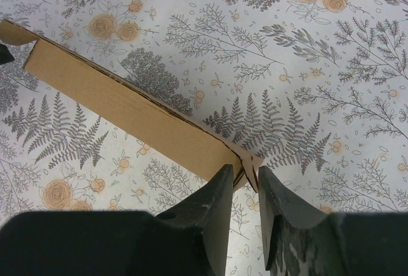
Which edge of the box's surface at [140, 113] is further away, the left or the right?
Left
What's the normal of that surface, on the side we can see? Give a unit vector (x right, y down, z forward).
[-0.36, 0.04, -0.93]
